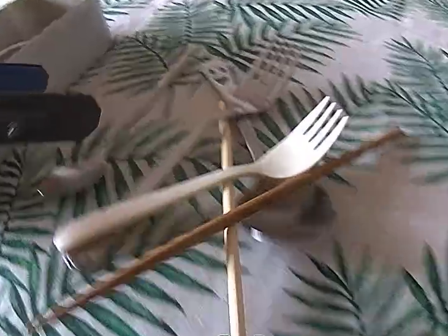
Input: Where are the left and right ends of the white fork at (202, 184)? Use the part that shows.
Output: (54, 243) and (354, 134)
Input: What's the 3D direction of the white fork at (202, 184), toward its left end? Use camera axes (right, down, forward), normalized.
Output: [-0.94, 0.33, -0.11]
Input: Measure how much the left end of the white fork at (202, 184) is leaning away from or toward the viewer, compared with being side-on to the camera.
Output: 3 degrees toward
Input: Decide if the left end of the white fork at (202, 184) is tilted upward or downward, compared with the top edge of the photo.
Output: down
